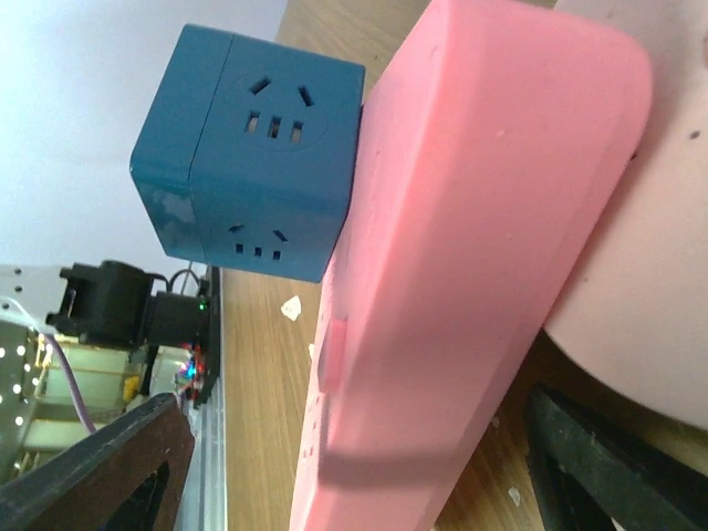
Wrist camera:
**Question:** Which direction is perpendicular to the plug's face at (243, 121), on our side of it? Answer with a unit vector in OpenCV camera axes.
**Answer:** [0.19, -0.35, -0.92]

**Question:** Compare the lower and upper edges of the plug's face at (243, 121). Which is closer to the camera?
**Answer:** lower

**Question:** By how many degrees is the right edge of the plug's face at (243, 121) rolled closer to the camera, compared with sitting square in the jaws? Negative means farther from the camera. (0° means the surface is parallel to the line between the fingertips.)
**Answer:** -12

